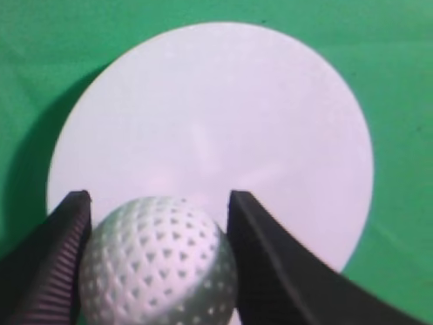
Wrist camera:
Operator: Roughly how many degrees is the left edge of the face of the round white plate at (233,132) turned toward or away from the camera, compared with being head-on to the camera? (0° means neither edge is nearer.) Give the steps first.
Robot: Normal (right, down, forward): x=0.21, y=0.25, z=-0.94
Result: 15° toward the camera
